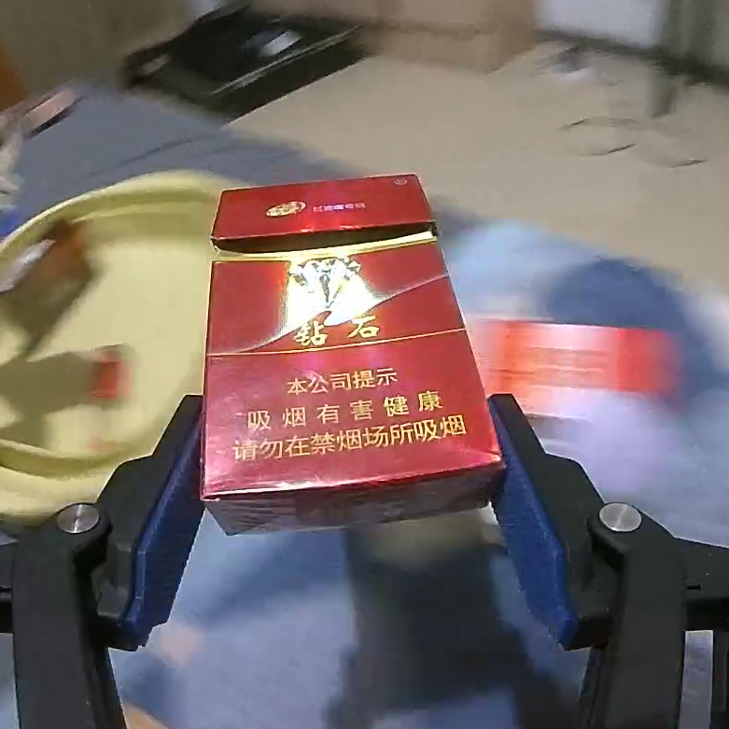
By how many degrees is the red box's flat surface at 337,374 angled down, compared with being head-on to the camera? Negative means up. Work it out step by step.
Normal (right, down, forward): x=0.00, y=-0.57, z=-0.82
Result: -34

